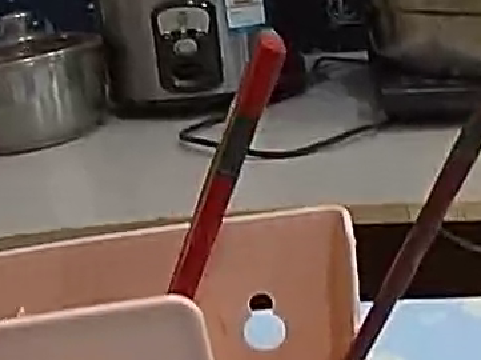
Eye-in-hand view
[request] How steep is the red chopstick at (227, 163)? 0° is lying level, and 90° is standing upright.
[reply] 63 degrees.
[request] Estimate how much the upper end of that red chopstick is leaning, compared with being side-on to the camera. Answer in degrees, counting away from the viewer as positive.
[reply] -16
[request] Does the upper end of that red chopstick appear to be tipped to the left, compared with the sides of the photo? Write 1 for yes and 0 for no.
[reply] 0
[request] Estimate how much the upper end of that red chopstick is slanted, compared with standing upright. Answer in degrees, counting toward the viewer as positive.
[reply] 2
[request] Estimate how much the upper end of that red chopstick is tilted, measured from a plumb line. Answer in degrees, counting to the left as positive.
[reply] -27
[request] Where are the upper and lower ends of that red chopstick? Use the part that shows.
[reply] (276, 31) and (179, 296)
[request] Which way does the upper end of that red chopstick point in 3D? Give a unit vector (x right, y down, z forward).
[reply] [0.33, -0.90, -0.29]
